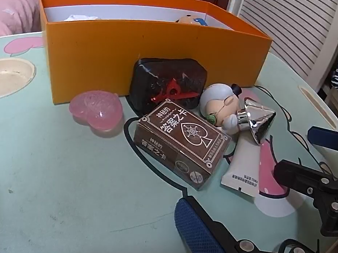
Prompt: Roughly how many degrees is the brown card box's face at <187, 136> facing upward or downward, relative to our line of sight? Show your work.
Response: Normal (right, down, forward): [0.28, -0.69, -0.67]
Result: 44° up

